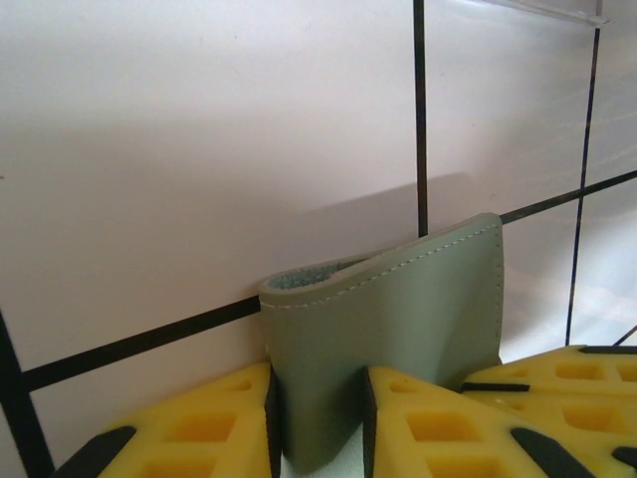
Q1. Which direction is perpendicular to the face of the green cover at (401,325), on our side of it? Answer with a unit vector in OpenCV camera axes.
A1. (0.54, 0.19, -0.82)

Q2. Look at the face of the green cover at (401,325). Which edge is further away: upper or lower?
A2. Lower.

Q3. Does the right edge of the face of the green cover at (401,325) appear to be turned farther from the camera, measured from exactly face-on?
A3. Yes.

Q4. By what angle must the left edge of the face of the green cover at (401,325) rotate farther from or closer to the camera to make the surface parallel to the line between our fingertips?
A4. Turn it 33 deg farther from the camera.

